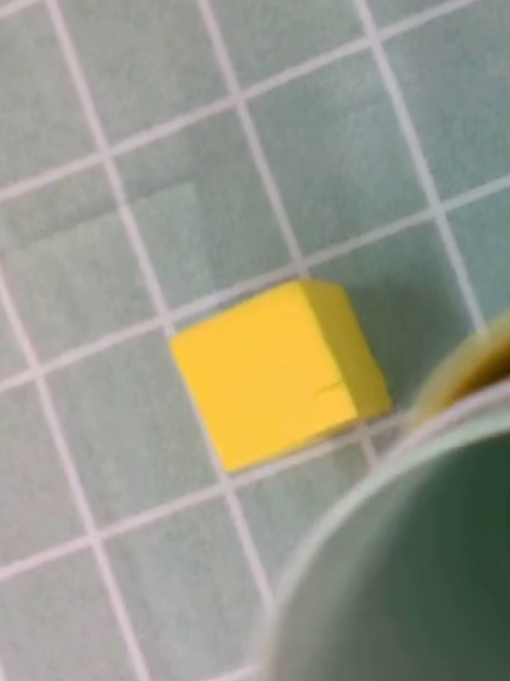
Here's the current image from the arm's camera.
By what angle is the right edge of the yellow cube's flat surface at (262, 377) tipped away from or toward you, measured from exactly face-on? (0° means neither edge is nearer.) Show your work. Normal (right, down, forward): x=-0.36, y=-0.01, z=-0.93
Result: 21° toward me
